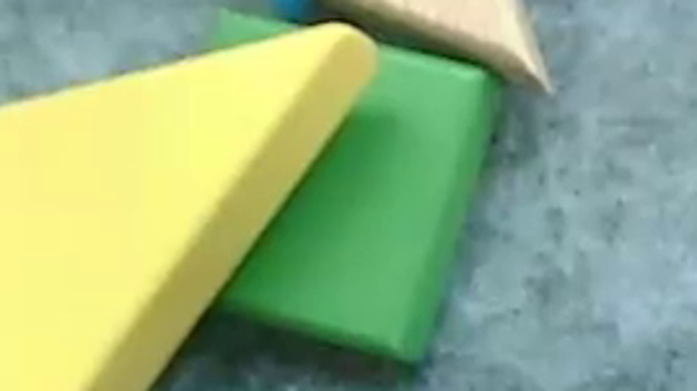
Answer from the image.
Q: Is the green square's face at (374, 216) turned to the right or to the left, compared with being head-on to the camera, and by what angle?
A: 17 degrees left
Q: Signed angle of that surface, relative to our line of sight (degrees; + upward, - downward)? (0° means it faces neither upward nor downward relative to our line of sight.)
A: 15
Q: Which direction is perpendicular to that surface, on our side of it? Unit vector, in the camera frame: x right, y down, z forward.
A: x=-0.30, y=-0.27, z=-0.91
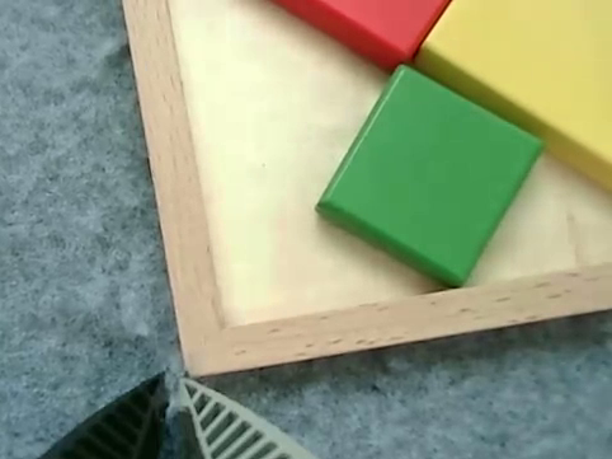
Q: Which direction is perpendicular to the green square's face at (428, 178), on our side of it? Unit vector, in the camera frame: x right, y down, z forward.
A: x=0.11, y=-0.19, z=-0.98
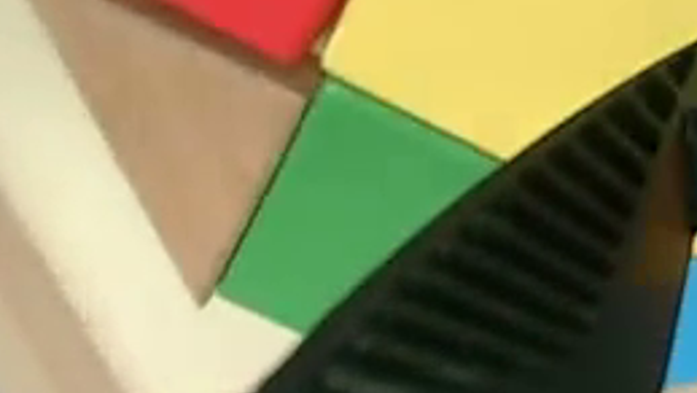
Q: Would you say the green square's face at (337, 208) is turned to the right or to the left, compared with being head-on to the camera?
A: Left
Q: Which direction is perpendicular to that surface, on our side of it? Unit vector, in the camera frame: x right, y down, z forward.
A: x=-0.38, y=0.58, z=-0.72
